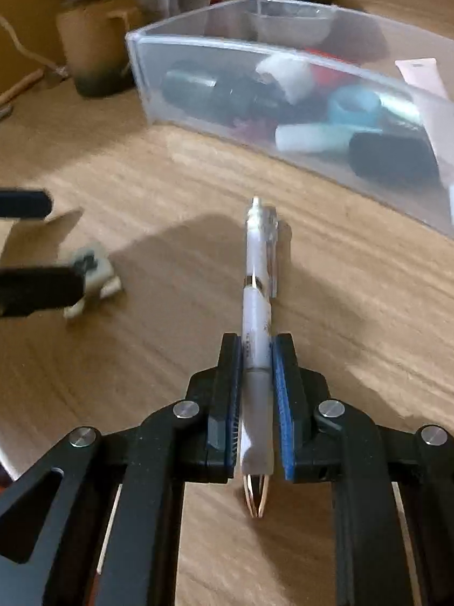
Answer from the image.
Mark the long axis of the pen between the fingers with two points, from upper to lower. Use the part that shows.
[259, 197] and [253, 517]
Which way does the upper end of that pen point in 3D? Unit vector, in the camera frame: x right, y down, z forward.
[0.07, -0.85, 0.51]
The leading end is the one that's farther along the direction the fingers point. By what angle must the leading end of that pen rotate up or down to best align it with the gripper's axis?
Turn it down by 37°.
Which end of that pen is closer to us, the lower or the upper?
Lower.
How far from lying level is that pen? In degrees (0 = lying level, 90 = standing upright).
2°.
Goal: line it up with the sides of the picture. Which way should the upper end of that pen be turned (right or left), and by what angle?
Turn it left by 1°.
